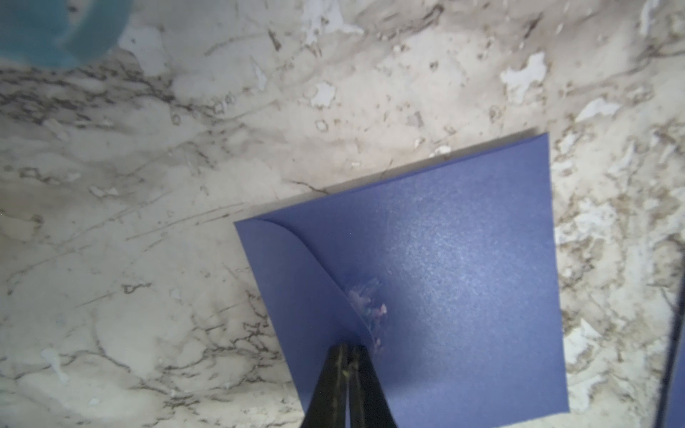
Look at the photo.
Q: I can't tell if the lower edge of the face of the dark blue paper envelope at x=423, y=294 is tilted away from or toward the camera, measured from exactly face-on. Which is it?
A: Away from the camera
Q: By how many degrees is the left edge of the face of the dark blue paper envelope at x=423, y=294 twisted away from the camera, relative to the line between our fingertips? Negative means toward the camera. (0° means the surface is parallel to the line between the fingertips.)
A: -1
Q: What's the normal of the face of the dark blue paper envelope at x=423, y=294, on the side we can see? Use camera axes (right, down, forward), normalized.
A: (0.01, 0.18, -0.98)
